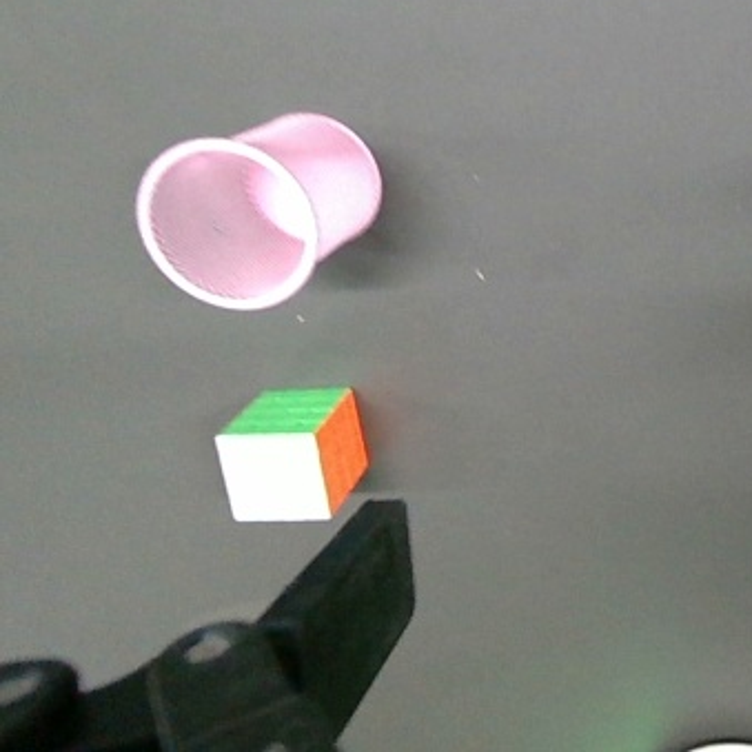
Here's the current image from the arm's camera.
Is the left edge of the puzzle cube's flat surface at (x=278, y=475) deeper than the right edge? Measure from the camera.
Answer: Yes.
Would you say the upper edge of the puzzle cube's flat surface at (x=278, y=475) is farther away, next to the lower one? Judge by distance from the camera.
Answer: No.
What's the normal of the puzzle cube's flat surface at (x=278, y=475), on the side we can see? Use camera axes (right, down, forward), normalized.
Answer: [-0.37, 0.41, -0.84]
